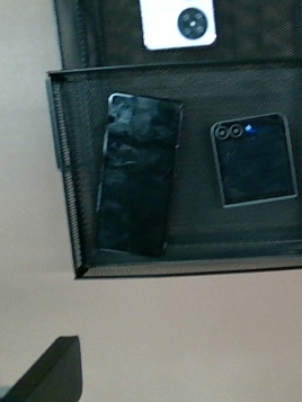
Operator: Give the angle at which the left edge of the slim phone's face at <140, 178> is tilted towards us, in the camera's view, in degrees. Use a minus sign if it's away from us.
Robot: -14
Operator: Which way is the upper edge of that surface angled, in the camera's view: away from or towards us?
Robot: towards
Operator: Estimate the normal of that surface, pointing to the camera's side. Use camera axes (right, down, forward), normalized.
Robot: x=-0.22, y=0.20, z=-0.95
